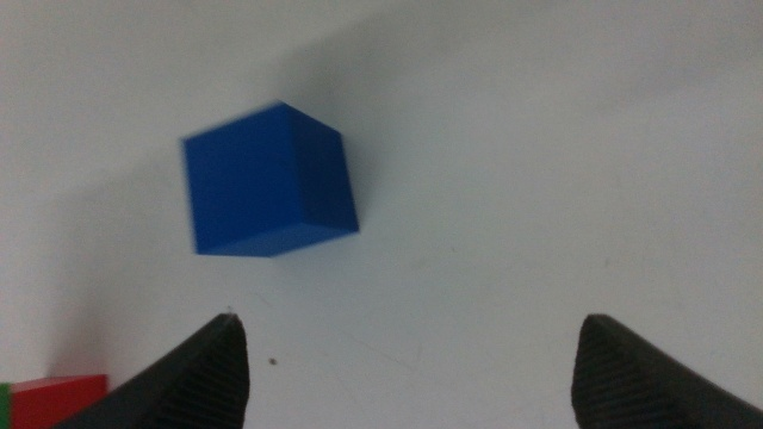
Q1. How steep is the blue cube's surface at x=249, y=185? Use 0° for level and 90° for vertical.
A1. 2°

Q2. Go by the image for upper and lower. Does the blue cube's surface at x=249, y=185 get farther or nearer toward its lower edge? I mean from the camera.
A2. nearer

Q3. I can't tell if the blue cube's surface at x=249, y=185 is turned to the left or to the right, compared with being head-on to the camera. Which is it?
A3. left

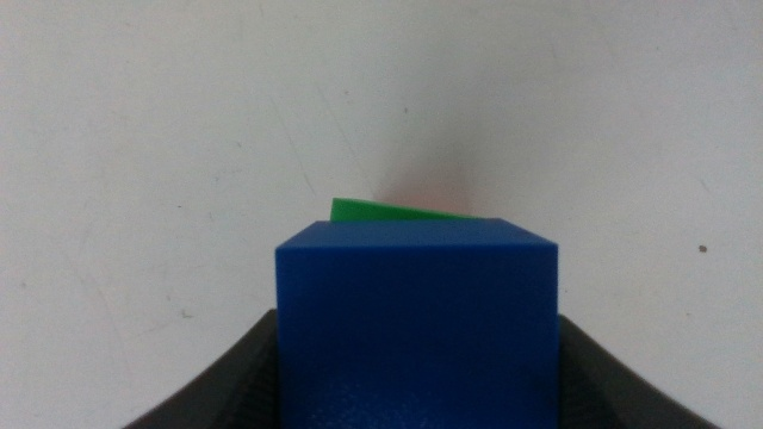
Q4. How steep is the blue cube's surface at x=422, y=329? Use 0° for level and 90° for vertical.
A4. 3°

